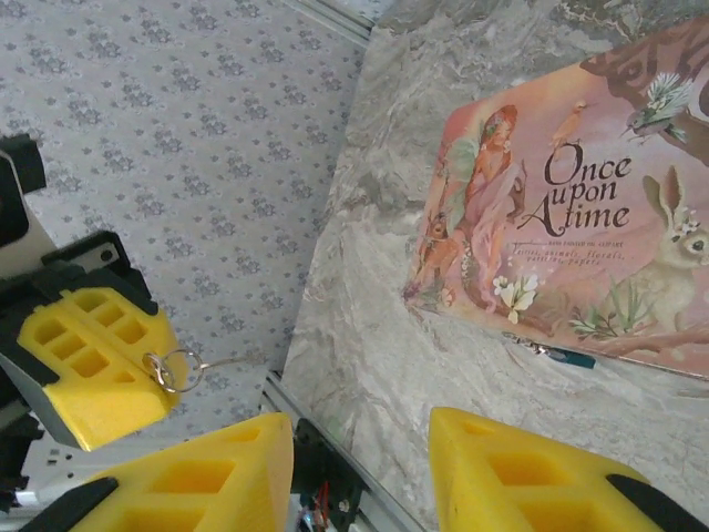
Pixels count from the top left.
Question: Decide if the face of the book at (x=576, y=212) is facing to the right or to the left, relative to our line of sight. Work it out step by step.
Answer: Normal (right, down, forward): [-0.85, -0.24, -0.47]
Result: Left

